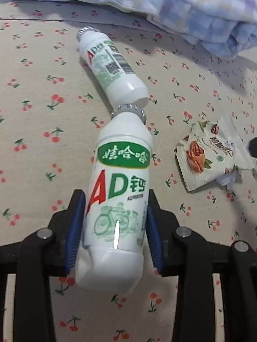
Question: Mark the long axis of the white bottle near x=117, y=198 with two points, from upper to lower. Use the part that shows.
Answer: x=128, y=104 and x=105, y=291

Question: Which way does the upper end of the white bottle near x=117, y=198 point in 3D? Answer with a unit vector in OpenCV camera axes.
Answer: [0.08, -0.87, 0.48]

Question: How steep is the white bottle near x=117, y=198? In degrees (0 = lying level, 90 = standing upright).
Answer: 7°

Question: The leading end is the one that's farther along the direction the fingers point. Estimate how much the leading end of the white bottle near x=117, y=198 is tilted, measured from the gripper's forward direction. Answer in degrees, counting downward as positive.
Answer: -39

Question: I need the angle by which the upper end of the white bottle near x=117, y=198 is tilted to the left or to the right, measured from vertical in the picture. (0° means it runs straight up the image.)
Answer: 7° to the right

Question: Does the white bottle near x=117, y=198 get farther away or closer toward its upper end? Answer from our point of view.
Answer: farther away

